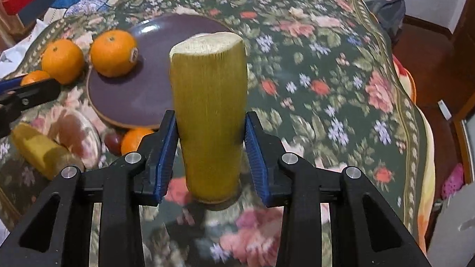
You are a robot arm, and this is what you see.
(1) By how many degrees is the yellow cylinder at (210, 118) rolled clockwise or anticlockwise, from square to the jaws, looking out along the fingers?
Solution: anticlockwise by 3°
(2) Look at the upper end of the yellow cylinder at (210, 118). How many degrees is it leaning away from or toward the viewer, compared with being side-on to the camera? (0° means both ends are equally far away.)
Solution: toward by 39°
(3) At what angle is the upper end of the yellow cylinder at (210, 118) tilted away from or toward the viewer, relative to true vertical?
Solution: away by 24°
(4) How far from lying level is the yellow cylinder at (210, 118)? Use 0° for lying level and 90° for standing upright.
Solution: 65°
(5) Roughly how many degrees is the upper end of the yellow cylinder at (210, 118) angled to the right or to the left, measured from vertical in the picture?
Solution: left by 3°
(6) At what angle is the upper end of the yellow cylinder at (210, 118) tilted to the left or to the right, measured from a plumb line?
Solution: left by 3°
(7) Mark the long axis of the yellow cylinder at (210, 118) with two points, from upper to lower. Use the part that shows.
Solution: (206, 32) and (214, 203)
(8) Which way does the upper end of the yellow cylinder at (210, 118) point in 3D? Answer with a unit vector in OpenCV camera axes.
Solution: (0.02, -0.80, -0.60)
